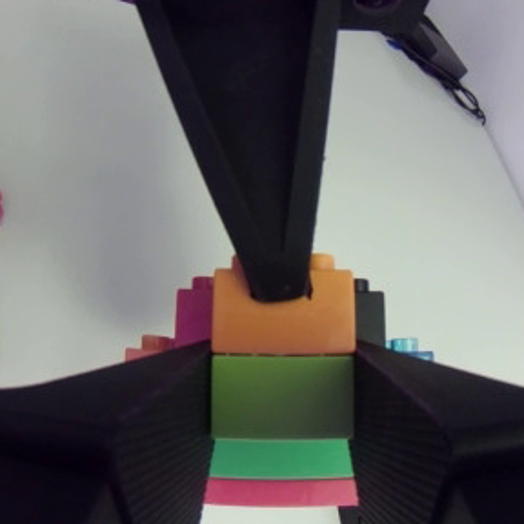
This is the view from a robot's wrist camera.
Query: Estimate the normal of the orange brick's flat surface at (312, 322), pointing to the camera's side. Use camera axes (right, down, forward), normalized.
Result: x=-0.07, y=-0.25, z=-0.97
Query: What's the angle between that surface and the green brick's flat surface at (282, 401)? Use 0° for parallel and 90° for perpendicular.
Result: 9 degrees.
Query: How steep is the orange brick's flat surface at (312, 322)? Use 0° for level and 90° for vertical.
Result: 35 degrees.
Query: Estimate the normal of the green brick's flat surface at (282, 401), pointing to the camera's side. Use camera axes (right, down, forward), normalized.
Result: x=-0.07, y=-0.09, z=-0.99
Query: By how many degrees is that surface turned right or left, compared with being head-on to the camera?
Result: Left by 1 degree.
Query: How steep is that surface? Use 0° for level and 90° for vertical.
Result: 39 degrees.
